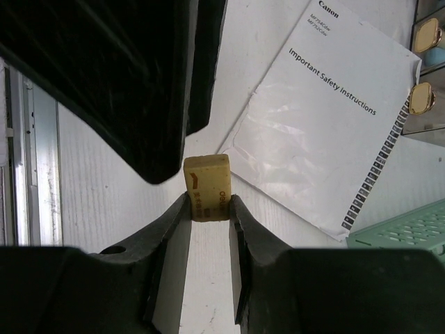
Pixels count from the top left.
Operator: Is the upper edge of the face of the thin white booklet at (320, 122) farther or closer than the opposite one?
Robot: Farther
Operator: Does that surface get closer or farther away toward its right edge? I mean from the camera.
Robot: Farther away
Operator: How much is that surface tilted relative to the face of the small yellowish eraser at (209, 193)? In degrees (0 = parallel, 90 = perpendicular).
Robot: 36 deg
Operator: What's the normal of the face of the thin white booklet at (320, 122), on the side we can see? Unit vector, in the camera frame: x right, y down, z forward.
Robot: [0.17, -0.08, -0.98]
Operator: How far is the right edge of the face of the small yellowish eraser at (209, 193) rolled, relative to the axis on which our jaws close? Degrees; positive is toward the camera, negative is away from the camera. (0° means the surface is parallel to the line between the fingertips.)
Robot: -2
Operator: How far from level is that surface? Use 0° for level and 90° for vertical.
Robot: 36 deg
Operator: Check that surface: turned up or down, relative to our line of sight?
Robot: Down
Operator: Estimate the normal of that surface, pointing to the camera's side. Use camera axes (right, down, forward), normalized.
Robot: [0.03, 0.50, -0.86]
